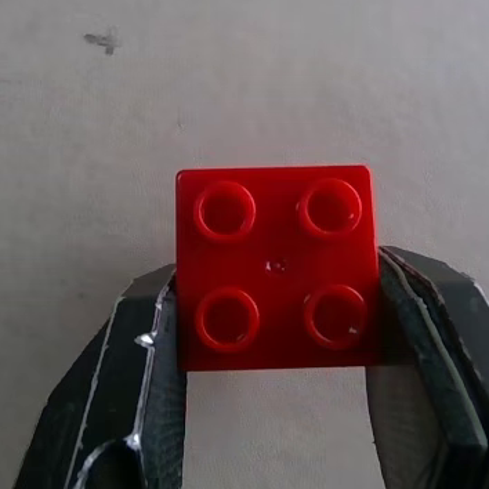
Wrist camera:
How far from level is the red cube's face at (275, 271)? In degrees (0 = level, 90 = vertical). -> 10 degrees
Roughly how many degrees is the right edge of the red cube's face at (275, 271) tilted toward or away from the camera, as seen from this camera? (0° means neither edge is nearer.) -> away from the camera by 3 degrees
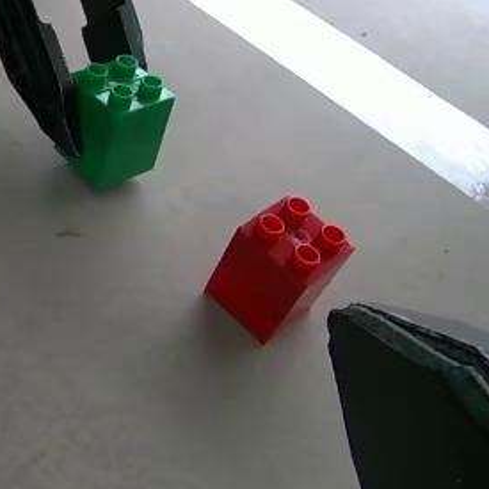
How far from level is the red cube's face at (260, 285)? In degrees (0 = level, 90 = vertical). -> 90 degrees
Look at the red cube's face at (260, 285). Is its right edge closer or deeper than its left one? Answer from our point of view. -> closer
